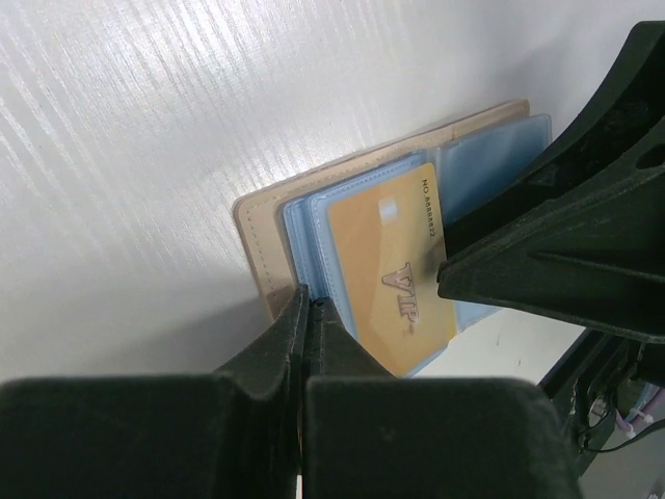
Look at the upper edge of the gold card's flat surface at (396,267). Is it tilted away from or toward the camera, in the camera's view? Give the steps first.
Normal (right, down, forward): [0.55, 0.18, -0.82]
Result: toward the camera

